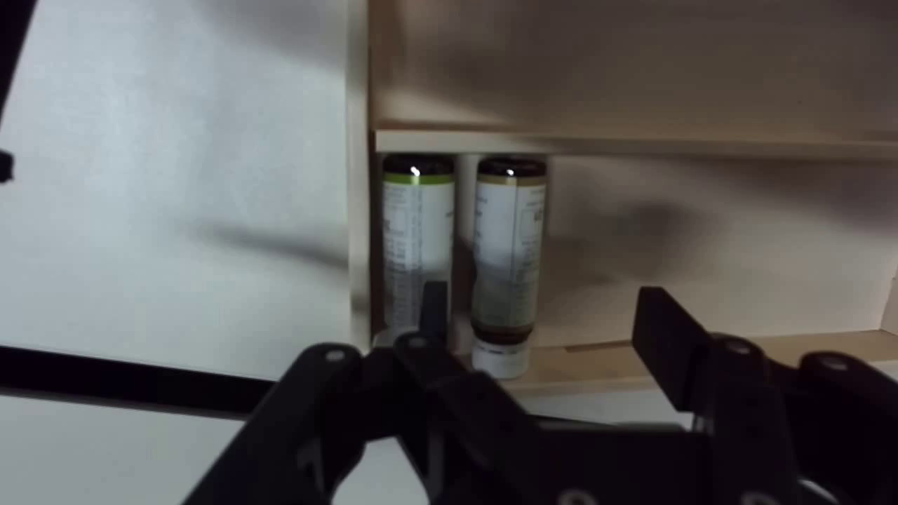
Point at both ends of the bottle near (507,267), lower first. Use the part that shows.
(498,378) and (517,157)
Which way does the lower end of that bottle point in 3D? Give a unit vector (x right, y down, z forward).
x=-0.05, y=0.95, z=0.31
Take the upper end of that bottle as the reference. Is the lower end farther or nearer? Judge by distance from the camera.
Farther
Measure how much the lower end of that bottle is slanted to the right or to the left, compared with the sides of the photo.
Left by 5 degrees
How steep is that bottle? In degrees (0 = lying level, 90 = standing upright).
1 degree
